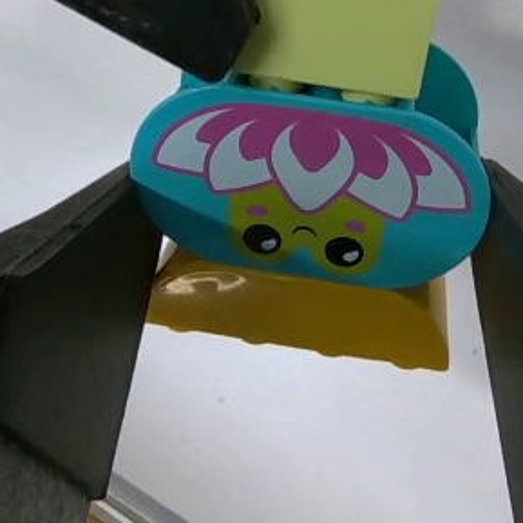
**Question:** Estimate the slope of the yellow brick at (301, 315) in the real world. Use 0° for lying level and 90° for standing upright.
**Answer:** 14°

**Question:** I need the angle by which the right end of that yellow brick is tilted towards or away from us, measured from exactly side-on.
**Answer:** Towards us by 3°

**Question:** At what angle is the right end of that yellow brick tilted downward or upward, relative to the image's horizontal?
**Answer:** Downward by 9°

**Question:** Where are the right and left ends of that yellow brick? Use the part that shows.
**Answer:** (450, 339) and (152, 290)

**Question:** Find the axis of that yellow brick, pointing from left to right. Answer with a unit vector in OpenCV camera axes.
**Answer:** [0.98, 0.17, -0.11]

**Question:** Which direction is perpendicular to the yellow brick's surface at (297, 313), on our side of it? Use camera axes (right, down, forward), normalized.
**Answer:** [-0.18, 0.48, -0.86]

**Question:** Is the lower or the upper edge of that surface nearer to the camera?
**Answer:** The upper edge

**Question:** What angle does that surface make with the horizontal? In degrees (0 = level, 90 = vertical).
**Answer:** 18°

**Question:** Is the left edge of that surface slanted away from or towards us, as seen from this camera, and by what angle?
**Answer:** Away from us by 9°

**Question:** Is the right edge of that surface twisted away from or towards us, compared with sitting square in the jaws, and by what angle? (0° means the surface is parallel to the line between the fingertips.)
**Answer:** Towards us by 4°

